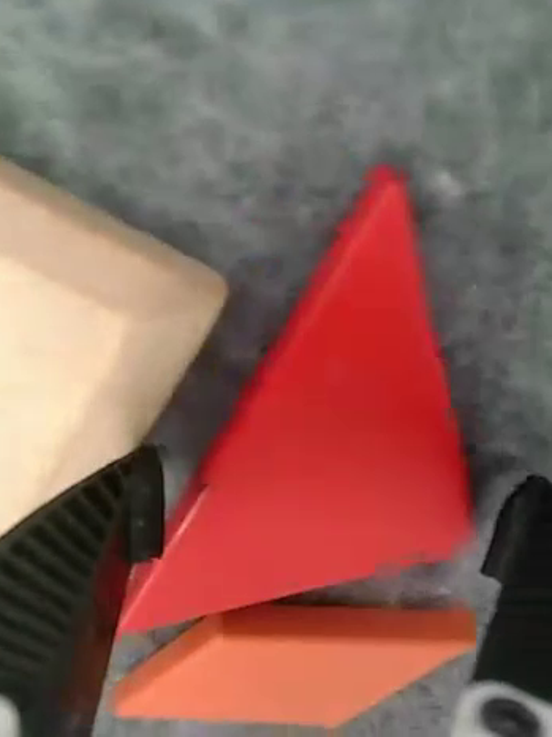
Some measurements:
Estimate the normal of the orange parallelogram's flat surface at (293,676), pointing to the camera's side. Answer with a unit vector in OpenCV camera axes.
(0.07, 0.55, -0.83)

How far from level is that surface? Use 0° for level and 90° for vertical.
4 degrees

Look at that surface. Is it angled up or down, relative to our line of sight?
Down

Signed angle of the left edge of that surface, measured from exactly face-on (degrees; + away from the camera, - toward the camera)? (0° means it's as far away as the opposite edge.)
-7

